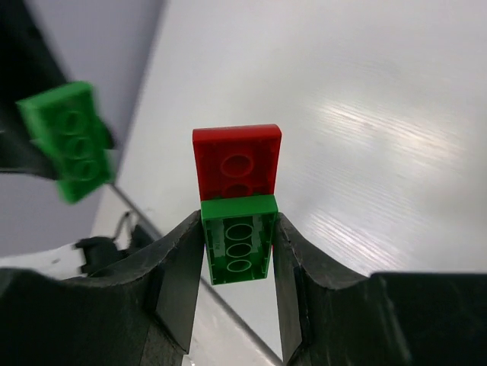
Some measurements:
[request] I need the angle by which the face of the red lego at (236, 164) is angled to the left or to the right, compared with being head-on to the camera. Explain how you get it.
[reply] Normal (right, down, forward): [0.17, 0.65, -0.74]
Result: To the right by 11°.
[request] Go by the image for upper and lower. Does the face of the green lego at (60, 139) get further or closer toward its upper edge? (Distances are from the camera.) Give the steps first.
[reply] Normal (right, down, forward): [0.73, 0.48, -0.49]
Result: Closer.
